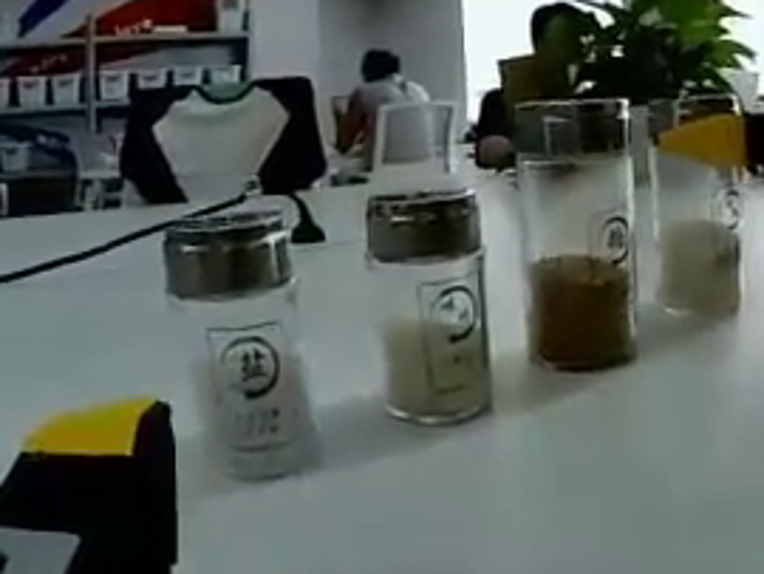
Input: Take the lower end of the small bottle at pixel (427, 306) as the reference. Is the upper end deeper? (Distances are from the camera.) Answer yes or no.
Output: No.
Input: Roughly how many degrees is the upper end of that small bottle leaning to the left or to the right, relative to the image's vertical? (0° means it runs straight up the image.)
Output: 8 degrees to the left.
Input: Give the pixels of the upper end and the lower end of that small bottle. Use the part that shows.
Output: (412, 190) and (443, 422)
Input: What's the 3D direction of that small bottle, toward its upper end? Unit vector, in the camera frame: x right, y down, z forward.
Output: x=-0.13, y=-0.97, z=-0.21
